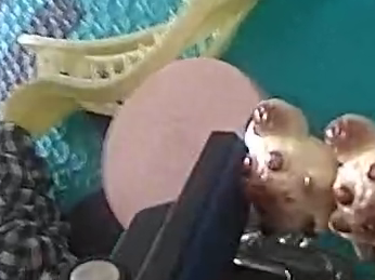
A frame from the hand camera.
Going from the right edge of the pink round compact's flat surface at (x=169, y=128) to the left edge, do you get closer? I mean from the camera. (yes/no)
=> no
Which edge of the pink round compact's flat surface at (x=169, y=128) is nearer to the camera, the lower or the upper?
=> the lower edge
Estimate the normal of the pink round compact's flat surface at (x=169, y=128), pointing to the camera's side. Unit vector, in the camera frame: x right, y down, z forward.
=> (-0.56, -0.27, -0.78)
